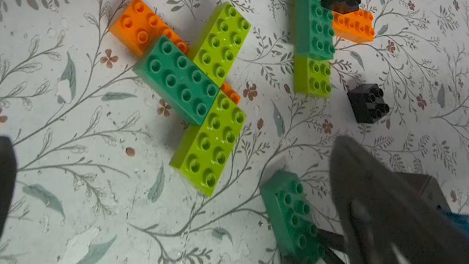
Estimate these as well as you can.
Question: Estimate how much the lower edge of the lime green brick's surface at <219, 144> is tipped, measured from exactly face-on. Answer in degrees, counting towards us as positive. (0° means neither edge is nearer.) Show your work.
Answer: Normal (right, down, forward): [0.52, 0.06, -0.85]
Result: -6

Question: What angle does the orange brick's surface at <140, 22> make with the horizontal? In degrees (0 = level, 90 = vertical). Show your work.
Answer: Normal (right, down, forward): [0.59, 0.09, -0.80]
Up: [0.58, 0.06, -0.81]
Result: 2°

